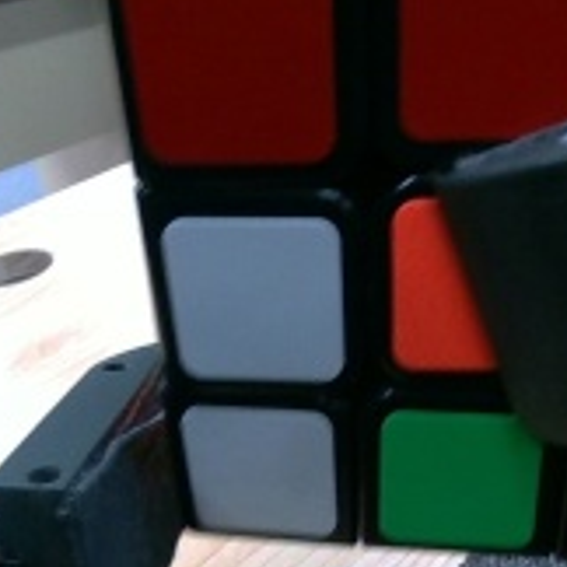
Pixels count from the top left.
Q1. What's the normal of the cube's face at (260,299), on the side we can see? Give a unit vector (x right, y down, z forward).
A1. (-0.18, 0.32, -0.93)

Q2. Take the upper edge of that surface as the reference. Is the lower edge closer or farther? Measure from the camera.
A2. farther

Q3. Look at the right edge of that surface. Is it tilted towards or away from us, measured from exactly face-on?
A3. towards

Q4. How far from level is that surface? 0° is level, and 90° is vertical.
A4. 80°

